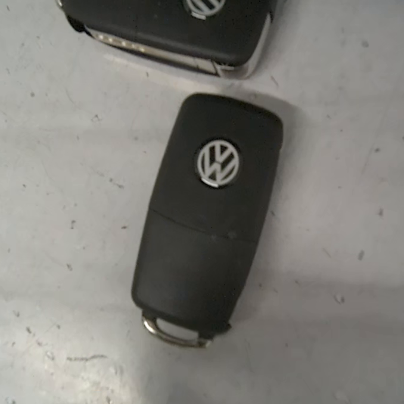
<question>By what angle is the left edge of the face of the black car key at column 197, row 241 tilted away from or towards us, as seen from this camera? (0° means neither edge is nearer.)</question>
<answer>14 degrees away</answer>
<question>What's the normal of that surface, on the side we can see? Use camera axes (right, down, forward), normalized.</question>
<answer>x=-0.23, y=-0.13, z=-0.96</answer>
